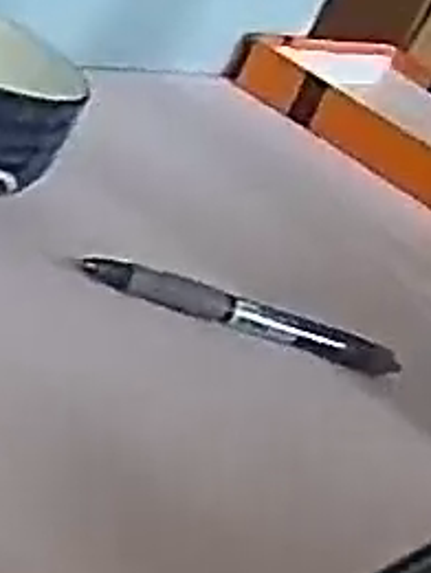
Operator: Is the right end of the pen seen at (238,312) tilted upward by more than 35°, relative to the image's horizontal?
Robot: no
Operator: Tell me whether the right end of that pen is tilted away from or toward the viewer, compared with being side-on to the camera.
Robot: away
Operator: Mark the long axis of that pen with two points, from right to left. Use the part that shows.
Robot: (399,366) and (75,261)
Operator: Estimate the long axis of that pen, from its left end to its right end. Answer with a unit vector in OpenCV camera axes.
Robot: x=0.81, y=0.26, z=0.52
